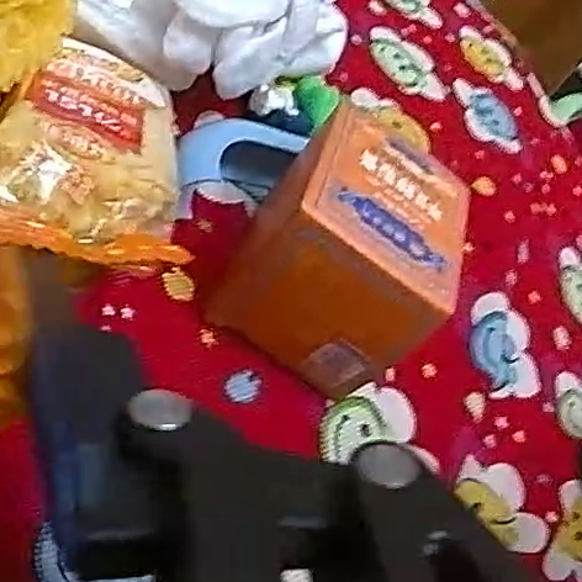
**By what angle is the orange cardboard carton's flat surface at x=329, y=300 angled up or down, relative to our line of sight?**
42° down

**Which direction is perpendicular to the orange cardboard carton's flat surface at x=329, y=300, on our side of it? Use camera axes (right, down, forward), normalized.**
x=-0.23, y=0.65, z=-0.72

